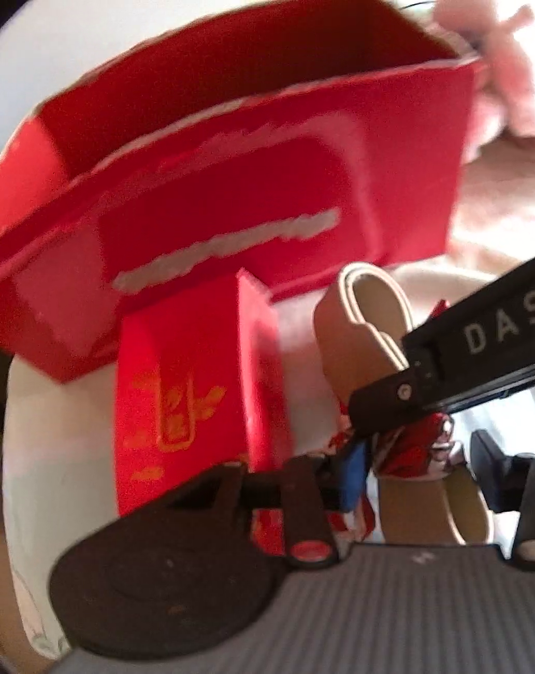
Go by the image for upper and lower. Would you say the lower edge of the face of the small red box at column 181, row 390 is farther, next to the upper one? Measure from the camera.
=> no
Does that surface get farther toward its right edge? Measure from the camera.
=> no
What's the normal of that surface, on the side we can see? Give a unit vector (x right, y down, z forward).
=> [-0.34, -0.42, -0.84]
